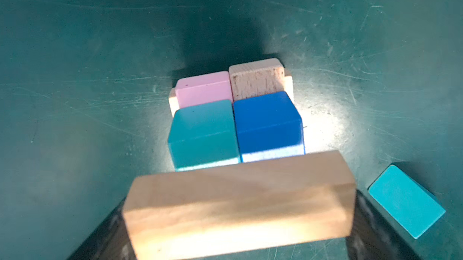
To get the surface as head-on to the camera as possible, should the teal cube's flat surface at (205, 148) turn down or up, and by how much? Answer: turn it up by 27 deg
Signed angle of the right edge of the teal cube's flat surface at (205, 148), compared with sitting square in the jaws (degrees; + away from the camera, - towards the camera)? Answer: 2
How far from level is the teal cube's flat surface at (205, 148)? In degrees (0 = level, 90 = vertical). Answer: 9 deg
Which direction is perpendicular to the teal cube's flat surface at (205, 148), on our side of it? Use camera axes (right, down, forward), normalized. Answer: x=0.01, y=0.40, z=-0.92
